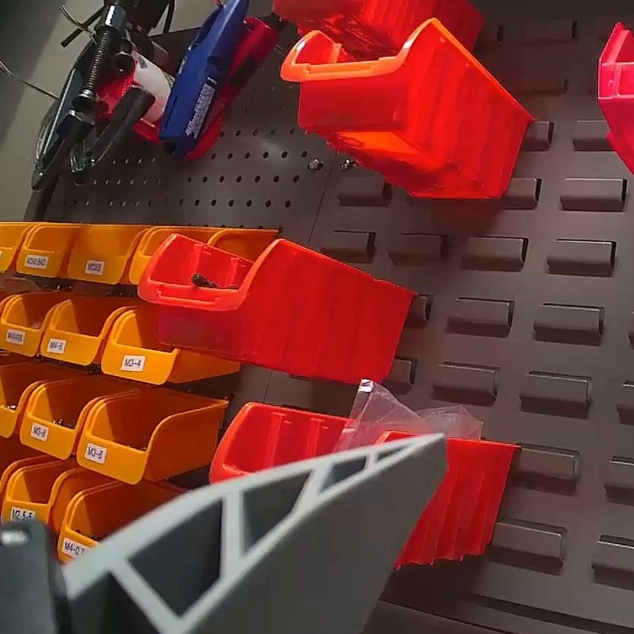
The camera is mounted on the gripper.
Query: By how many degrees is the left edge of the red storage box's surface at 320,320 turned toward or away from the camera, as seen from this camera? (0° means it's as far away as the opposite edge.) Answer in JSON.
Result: {"direction": "toward", "degrees": 45}
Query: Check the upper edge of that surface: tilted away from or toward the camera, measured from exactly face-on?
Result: toward
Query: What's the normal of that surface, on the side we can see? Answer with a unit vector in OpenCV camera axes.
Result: x=0.68, y=0.27, z=-0.68
